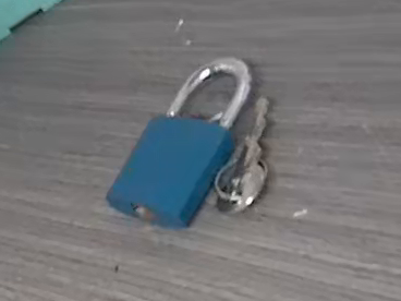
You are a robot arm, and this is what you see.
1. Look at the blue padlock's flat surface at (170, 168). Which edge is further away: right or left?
left
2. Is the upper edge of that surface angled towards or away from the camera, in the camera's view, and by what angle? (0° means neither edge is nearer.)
away by 37°
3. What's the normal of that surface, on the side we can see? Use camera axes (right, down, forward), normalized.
[-0.36, -0.57, -0.74]
